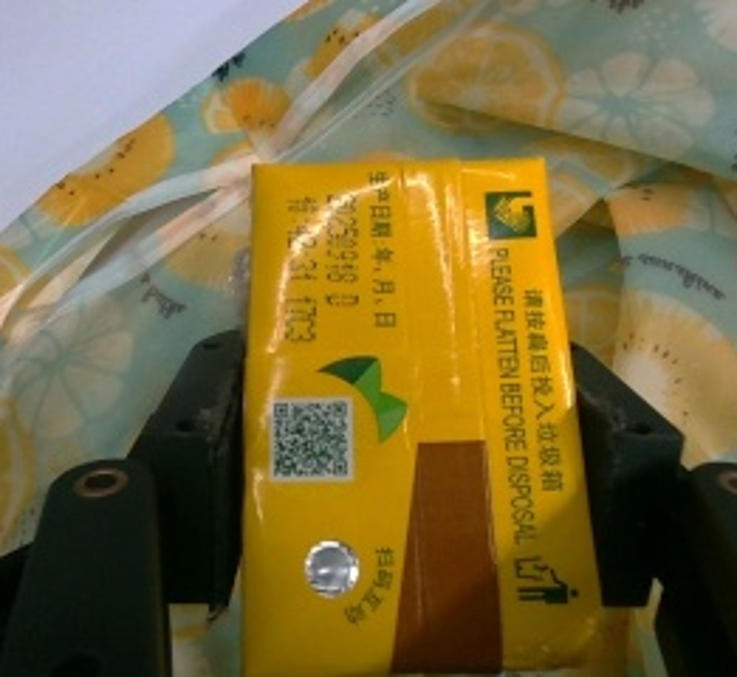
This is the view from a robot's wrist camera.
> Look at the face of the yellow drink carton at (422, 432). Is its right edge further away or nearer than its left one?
further away
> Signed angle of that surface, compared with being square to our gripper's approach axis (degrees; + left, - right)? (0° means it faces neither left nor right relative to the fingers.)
-1
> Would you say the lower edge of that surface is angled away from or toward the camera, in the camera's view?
toward
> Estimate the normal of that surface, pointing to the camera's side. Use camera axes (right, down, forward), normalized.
[0.07, -0.29, -0.95]
